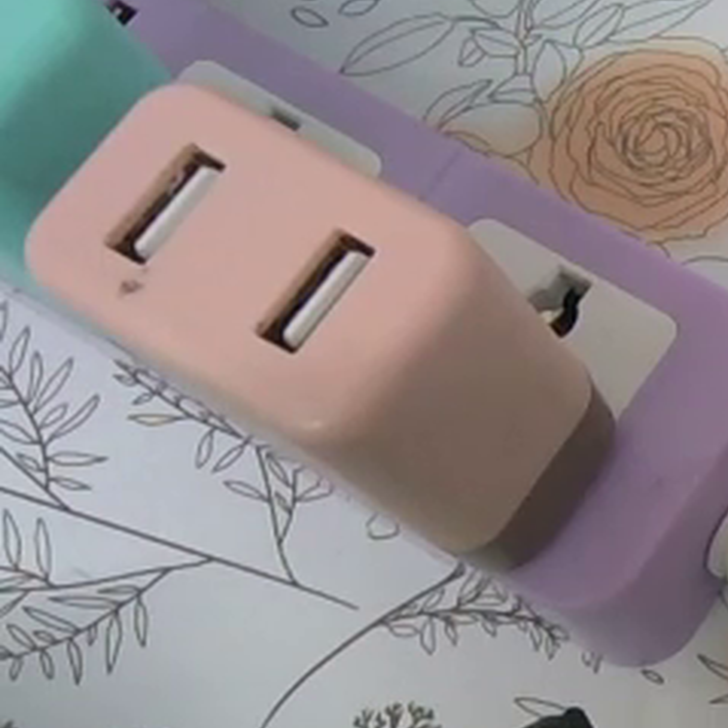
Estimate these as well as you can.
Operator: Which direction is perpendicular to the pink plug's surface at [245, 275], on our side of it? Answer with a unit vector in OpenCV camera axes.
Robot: [-0.44, -0.41, -0.80]
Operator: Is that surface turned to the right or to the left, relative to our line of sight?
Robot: to the left
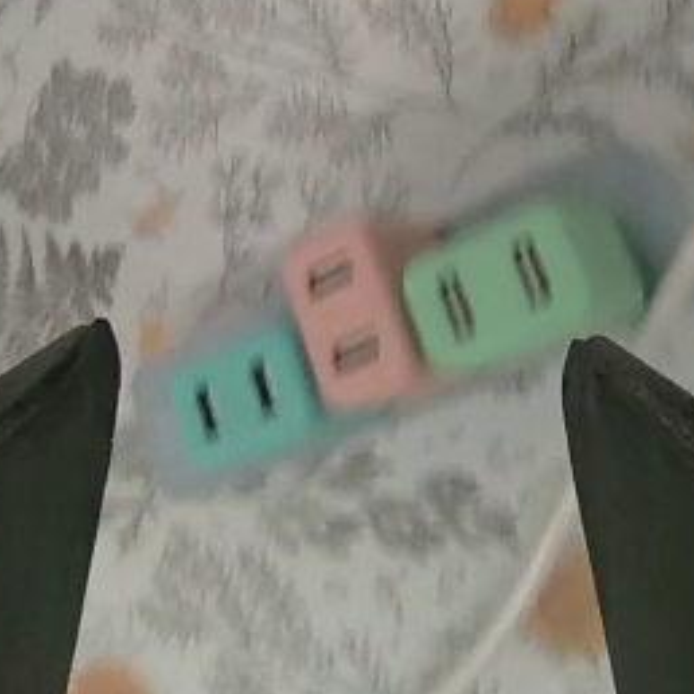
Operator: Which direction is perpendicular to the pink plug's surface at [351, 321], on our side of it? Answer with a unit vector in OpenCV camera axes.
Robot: [-0.53, 0.07, -0.84]
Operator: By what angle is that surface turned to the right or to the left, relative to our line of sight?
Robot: 32 degrees to the left
